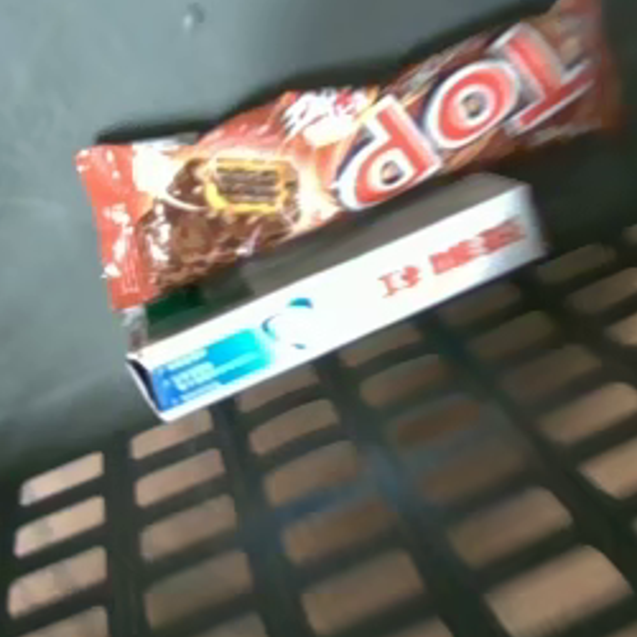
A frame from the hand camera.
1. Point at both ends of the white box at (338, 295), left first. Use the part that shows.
(143, 393) and (532, 197)
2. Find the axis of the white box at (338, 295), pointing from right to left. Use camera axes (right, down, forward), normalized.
[-0.89, 0.45, -0.12]
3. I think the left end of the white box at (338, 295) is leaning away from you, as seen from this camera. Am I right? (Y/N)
N
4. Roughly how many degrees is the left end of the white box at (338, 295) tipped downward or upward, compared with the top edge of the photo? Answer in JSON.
{"direction": "down", "degrees": 27}
